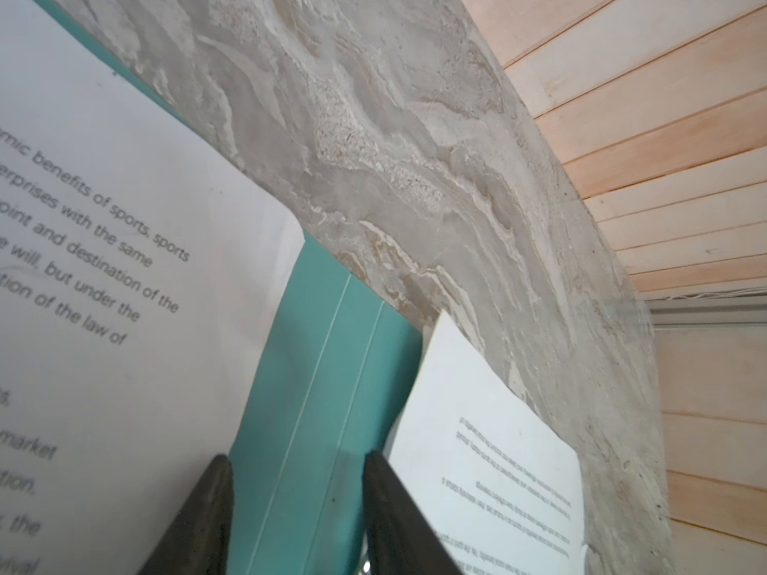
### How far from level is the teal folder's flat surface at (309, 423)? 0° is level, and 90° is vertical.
2 degrees

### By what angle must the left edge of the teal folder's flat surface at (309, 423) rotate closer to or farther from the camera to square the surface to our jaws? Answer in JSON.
{"turn": "farther", "degrees": 35}

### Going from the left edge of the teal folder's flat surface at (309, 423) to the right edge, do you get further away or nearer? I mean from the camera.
further away

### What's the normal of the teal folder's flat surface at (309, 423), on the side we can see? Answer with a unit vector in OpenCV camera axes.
x=0.76, y=-0.13, z=-0.64

